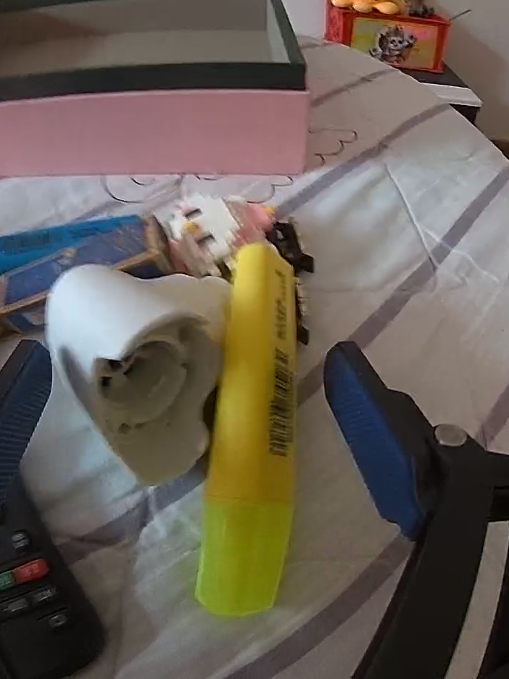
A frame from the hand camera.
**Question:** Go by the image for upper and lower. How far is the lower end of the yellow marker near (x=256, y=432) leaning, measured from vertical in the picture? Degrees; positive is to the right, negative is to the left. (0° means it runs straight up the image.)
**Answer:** -5

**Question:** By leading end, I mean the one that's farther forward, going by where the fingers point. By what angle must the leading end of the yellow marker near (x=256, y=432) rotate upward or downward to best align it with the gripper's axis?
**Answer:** turn it 47° down

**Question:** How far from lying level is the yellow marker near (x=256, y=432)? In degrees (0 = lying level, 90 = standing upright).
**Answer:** 19°

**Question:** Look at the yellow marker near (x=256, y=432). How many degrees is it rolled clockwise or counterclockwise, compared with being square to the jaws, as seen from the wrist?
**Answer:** 9° CW

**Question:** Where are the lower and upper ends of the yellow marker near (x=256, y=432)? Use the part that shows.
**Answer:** (x=233, y=616) and (x=267, y=243)

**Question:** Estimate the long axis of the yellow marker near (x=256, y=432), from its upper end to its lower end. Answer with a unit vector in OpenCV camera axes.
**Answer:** [-0.06, 0.96, -0.26]

